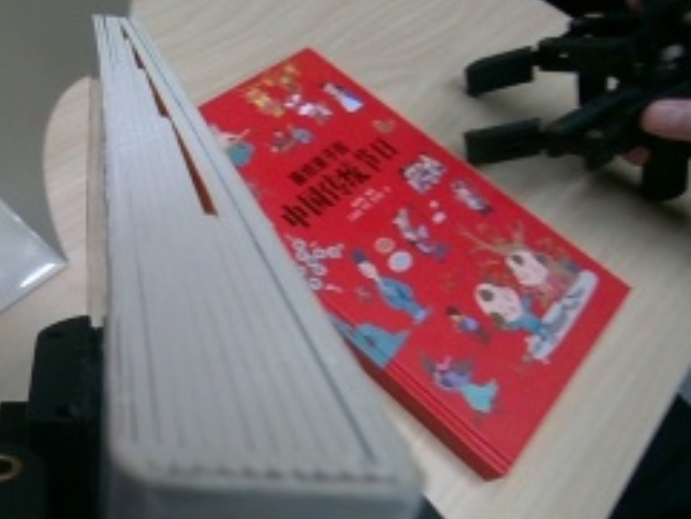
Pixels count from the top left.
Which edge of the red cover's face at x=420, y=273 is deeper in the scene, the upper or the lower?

the upper edge

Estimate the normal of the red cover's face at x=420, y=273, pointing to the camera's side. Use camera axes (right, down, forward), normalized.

(0.47, -0.58, -0.67)

